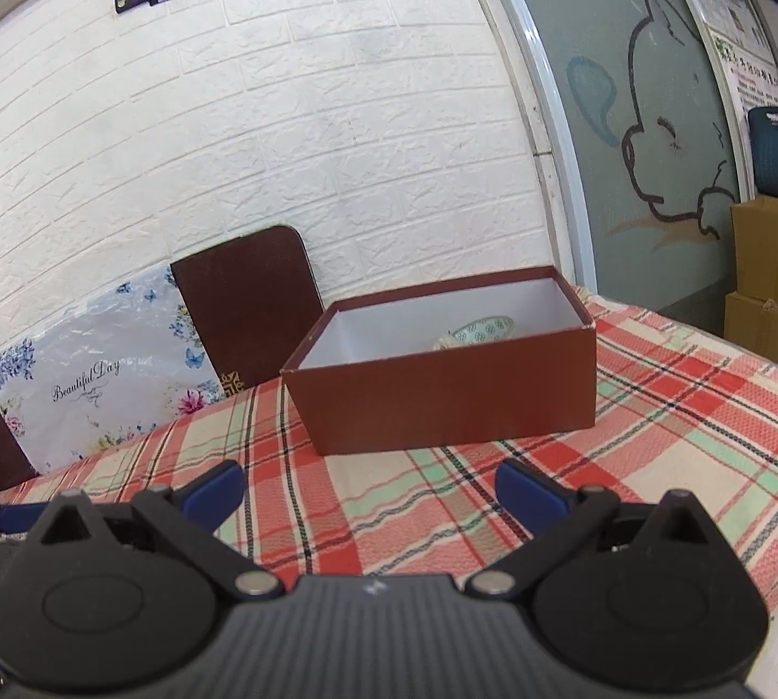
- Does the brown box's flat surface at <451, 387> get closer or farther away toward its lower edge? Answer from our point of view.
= farther away
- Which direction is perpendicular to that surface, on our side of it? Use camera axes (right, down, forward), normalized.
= [-0.16, 0.51, -0.85]
